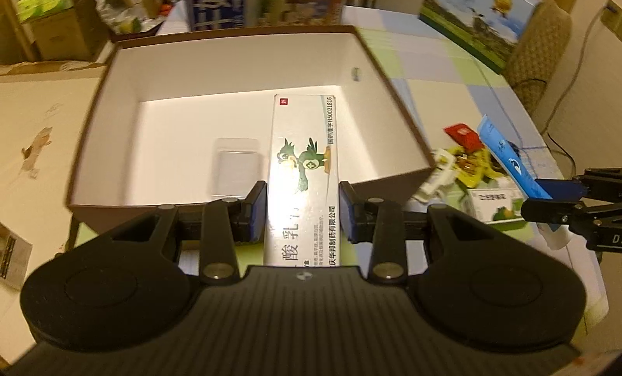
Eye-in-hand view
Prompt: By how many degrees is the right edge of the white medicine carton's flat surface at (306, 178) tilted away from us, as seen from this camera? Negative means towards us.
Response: 2

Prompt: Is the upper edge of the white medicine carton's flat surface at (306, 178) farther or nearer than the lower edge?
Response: farther

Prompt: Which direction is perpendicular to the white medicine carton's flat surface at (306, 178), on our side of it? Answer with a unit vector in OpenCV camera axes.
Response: [0.05, -0.32, -0.95]

